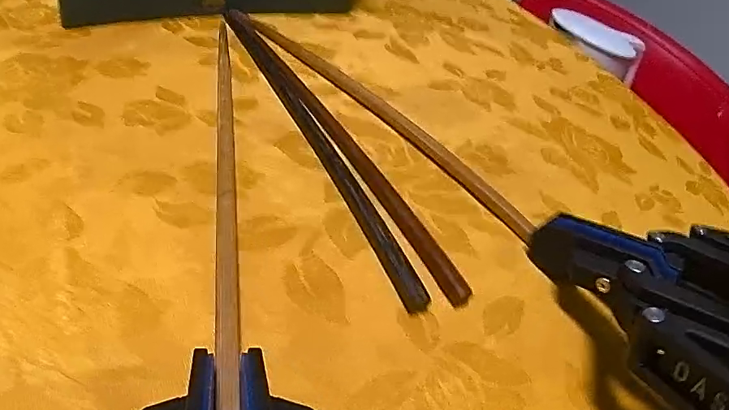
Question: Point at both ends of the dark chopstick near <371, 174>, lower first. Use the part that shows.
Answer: <466, 303> and <267, 52>

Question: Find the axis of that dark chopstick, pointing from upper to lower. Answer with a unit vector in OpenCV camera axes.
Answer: x=0.47, y=0.65, z=-0.60

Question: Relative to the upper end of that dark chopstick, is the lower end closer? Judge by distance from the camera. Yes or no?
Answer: Yes.

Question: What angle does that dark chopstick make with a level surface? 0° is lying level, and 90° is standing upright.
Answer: 1°.

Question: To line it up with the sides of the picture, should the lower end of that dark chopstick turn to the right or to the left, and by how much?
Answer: Turn it left by 39°.

